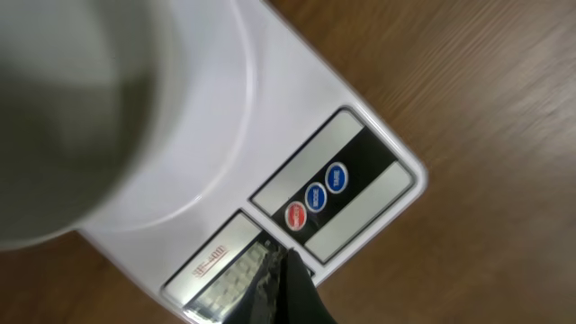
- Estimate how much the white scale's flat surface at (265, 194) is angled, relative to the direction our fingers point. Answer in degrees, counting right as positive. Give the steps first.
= Normal (right, down, forward): x=0.00, y=0.21, z=-0.98
Fingers: x=0.00, y=-0.44, z=0.90
Result: 0
